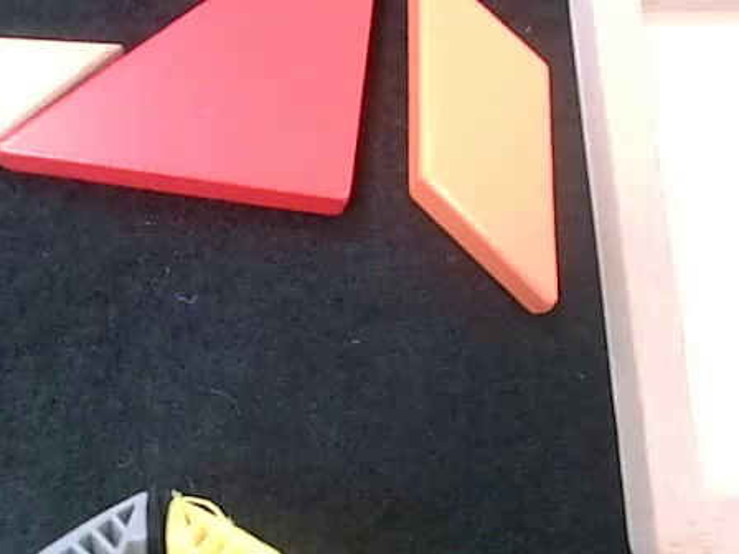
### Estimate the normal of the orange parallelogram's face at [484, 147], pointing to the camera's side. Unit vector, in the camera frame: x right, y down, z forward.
x=0.25, y=-0.29, z=-0.92

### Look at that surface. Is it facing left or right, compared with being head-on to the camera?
Right.

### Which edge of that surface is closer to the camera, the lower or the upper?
Lower.

